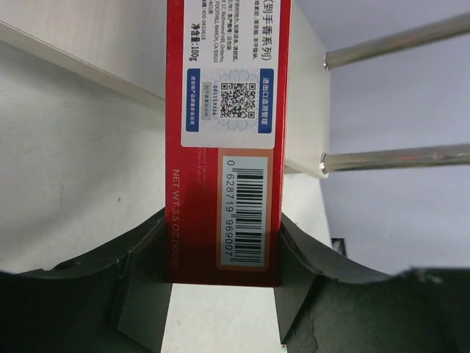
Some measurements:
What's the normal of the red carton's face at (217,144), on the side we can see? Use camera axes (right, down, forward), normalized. [-0.07, 0.12, -0.99]
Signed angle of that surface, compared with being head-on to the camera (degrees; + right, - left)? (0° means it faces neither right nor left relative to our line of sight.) -7
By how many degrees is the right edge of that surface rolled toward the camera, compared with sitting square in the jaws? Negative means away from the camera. 3
